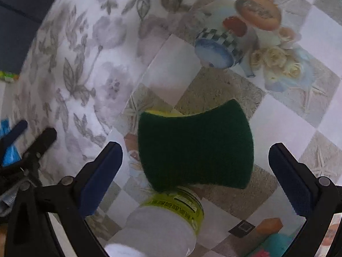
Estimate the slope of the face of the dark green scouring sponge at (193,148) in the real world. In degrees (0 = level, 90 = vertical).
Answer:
2 degrees
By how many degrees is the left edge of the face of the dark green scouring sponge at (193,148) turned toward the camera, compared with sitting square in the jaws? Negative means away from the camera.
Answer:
-13
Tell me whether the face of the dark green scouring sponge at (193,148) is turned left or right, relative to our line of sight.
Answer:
left
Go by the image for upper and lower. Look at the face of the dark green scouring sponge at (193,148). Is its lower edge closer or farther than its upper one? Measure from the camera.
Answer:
farther
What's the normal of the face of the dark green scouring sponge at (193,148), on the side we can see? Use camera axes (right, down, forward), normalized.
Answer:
x=-0.34, y=0.14, z=-0.93
